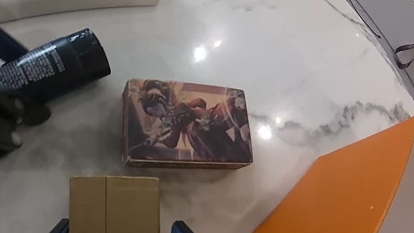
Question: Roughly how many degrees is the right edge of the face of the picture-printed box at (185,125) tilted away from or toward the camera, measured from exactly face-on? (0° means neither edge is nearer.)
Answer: away from the camera by 19 deg

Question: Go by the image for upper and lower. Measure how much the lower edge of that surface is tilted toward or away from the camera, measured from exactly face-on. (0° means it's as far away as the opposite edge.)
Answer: toward the camera by 21 deg

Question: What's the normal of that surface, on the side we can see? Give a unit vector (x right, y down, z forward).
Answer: x=0.38, y=-0.37, z=-0.85

